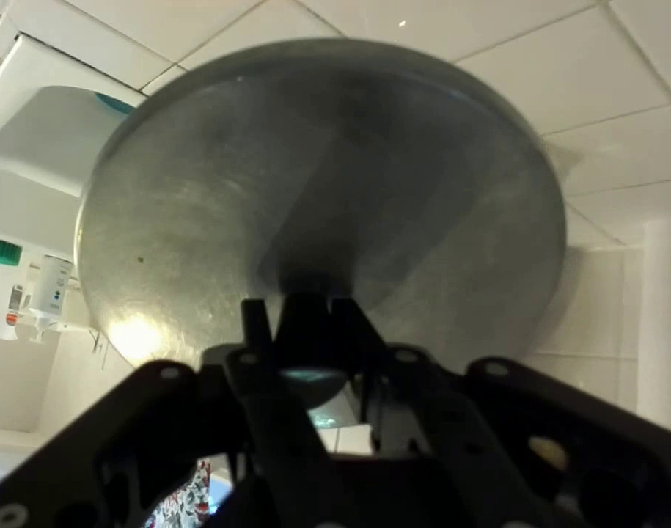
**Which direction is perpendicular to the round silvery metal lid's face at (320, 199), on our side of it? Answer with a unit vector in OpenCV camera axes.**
(0.03, 0.62, -0.78)

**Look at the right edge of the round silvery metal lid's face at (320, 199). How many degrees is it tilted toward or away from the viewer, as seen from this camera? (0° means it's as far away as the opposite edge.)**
1 degree away from the viewer.

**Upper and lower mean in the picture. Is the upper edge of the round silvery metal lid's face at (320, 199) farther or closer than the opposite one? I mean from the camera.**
Closer.

